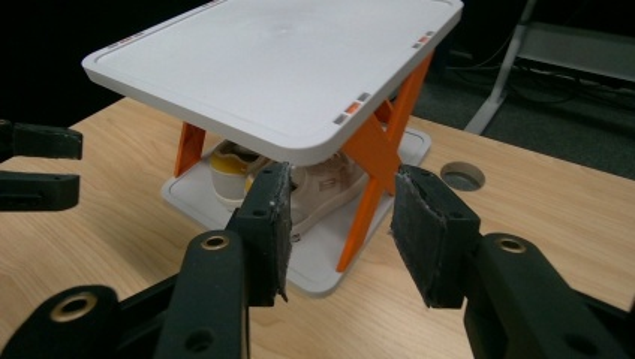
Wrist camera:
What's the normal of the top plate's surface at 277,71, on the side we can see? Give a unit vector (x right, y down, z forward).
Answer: [-0.07, -0.71, -0.71]
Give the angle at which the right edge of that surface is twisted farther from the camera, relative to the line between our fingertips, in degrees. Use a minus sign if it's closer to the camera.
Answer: -4
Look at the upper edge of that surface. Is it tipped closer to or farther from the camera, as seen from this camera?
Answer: farther from the camera
